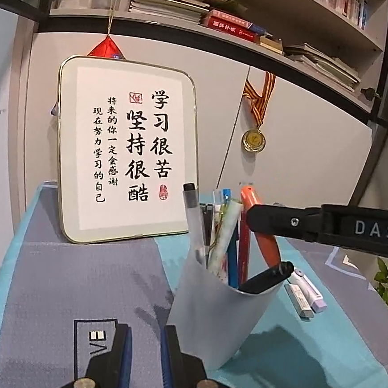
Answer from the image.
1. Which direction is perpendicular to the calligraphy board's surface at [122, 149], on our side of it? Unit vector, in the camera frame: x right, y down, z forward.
[0.59, 0.01, -0.81]
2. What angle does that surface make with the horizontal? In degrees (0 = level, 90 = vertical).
65°
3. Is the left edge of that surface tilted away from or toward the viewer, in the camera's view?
Toward the viewer
